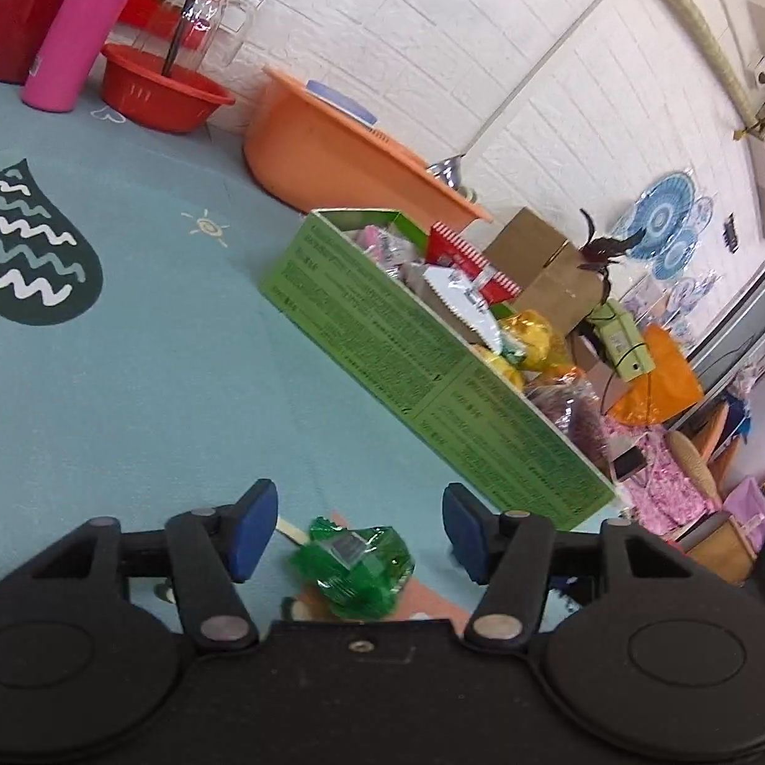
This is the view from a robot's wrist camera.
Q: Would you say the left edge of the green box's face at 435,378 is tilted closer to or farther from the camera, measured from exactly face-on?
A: Farther
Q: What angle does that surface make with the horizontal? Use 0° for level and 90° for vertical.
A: 88 degrees
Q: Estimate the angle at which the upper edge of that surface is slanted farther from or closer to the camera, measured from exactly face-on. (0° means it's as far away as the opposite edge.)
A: Closer by 21 degrees
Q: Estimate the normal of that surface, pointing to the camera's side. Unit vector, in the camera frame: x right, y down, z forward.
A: x=-0.32, y=0.36, z=-0.88
